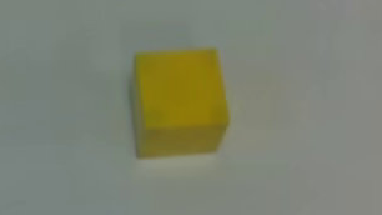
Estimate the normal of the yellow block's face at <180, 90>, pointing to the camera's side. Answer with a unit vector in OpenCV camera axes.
(0.10, -0.40, -0.91)
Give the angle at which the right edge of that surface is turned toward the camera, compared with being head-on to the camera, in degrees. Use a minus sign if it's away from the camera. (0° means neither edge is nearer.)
-6
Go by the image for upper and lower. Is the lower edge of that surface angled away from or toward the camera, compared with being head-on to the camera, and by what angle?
Toward the camera by 25°
